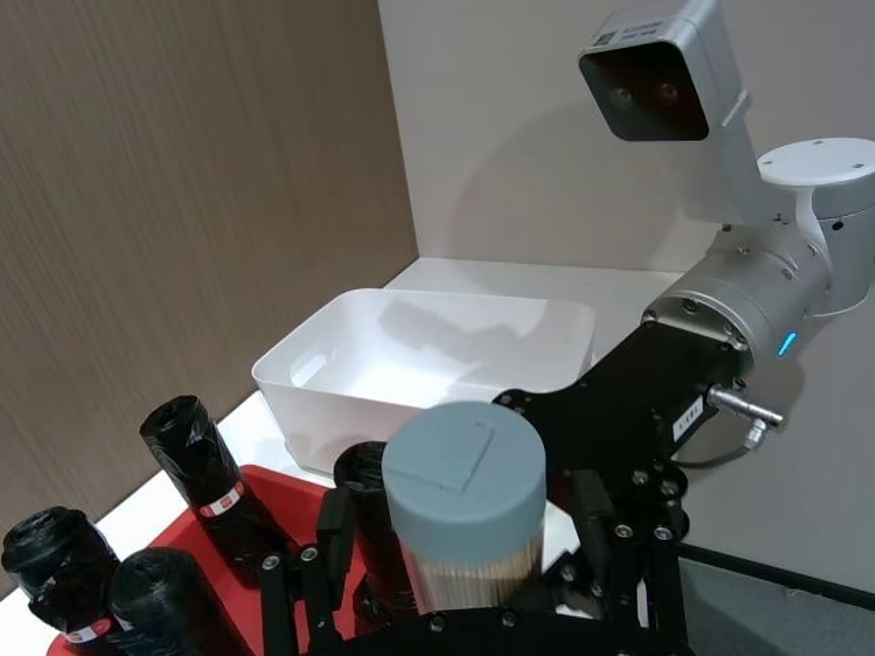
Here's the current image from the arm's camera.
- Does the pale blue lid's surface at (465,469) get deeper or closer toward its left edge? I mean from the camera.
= Deeper
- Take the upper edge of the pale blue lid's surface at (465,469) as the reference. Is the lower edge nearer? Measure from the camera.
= Yes
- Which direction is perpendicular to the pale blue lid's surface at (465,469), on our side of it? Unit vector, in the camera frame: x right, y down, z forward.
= [-0.19, -0.79, -0.58]
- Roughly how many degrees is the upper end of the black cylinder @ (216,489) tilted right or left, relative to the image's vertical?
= Left by 35 deg
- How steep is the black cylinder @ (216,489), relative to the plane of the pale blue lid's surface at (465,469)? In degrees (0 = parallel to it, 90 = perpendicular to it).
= 79 deg
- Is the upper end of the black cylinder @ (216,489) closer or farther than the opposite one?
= Closer
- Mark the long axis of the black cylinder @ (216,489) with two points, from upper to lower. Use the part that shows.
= (159,407) and (273,572)
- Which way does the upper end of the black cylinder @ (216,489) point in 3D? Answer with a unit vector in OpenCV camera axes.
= [-0.31, -0.84, -0.44]
